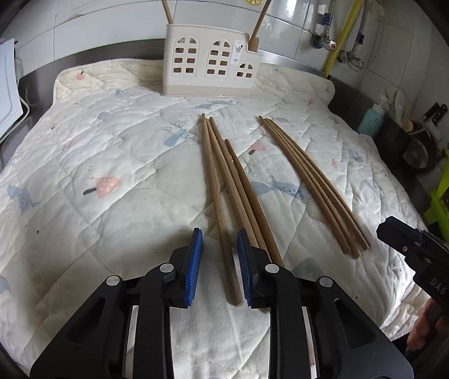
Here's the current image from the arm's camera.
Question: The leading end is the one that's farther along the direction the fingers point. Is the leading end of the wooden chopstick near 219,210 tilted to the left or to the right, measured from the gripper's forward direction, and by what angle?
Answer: Left by 11°.

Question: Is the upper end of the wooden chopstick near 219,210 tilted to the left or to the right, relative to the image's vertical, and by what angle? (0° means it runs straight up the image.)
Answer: Left by 10°.

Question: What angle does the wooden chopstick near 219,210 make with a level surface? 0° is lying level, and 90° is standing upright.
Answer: 1°.

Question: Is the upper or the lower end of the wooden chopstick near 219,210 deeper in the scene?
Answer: Upper.

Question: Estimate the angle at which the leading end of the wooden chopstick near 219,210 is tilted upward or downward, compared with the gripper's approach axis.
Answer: Up by 35°.

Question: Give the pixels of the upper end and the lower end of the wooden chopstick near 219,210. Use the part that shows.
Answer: 202,114 and 237,305

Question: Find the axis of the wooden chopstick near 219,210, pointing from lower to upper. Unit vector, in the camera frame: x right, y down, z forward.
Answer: (-0.17, -0.77, 0.62)

